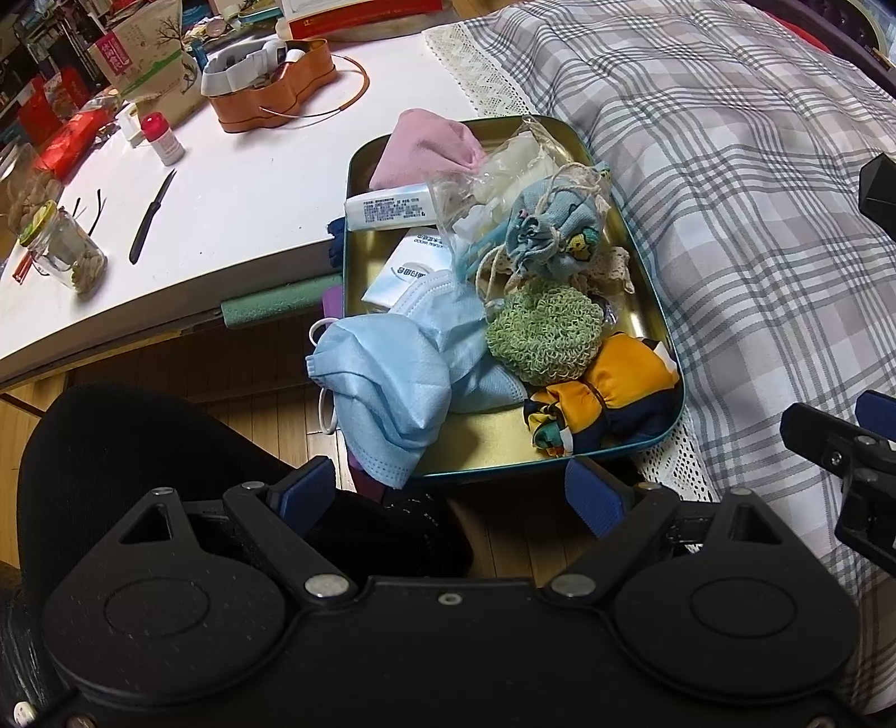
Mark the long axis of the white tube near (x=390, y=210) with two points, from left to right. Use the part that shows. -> (x=344, y=216) and (x=435, y=204)
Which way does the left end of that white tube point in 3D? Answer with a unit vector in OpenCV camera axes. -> x=-0.95, y=-0.02, z=0.30
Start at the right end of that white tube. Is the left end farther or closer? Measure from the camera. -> farther
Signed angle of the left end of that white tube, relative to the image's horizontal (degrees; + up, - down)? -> -8
